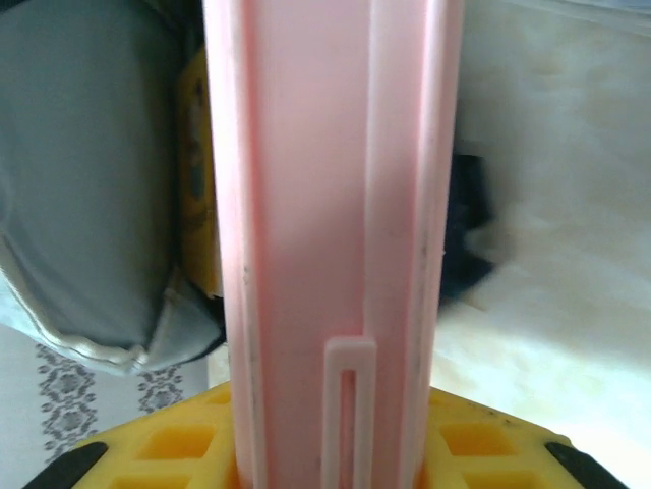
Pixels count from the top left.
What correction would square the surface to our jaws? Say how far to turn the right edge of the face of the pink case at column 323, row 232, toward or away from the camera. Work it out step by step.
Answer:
Normal (right, down, forward): x=-0.01, y=0.18, z=-0.98
Line between the fingertips: x=1.00, y=0.00, z=0.00
Result: turn it 1° away from the camera
